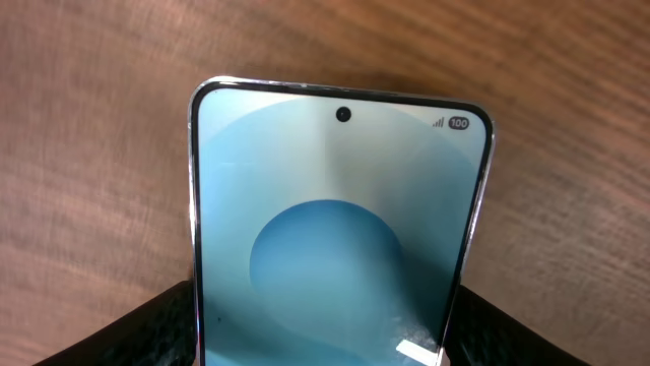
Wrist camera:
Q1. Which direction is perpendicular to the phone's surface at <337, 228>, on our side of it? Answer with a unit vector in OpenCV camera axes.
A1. x=0.03, y=0.27, z=-0.96

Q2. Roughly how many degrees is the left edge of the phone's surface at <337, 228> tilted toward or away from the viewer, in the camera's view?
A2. toward the viewer by 4°

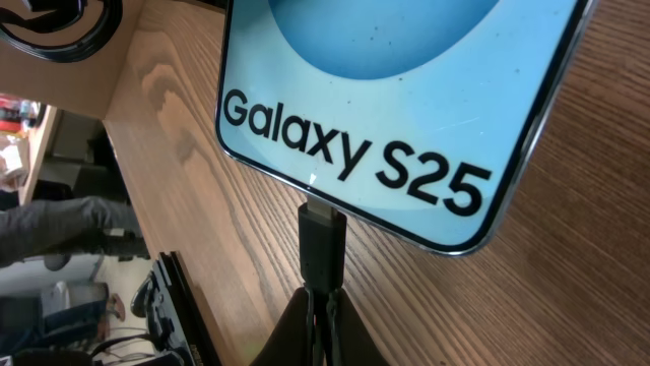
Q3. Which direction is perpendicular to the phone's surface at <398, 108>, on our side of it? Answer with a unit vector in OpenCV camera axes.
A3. x=-0.56, y=0.15, z=-0.82

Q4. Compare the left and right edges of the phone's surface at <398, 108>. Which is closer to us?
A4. the right edge

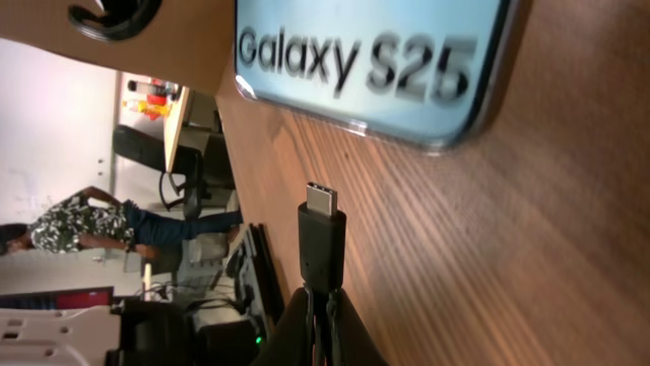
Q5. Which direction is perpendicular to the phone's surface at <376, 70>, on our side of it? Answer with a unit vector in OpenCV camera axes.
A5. x=-0.72, y=0.18, z=-0.67

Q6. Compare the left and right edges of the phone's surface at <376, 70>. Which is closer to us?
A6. the right edge

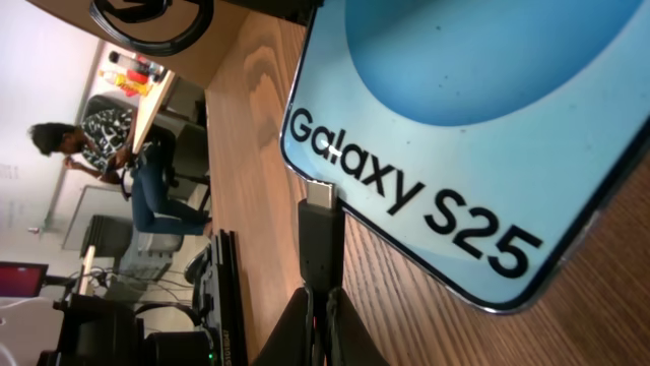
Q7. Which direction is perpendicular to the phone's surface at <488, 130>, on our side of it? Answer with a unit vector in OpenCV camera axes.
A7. x=-0.70, y=0.08, z=-0.71

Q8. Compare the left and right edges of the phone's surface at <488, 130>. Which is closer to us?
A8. the right edge

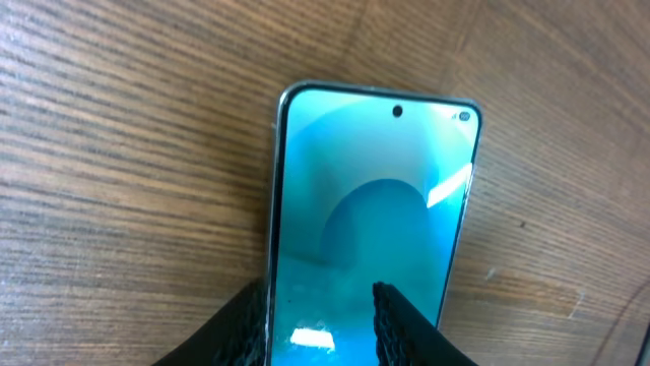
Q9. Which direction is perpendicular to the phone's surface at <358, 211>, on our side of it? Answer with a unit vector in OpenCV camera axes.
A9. x=0.35, y=0.24, z=-0.90

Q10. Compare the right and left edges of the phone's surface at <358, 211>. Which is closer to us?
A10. the left edge

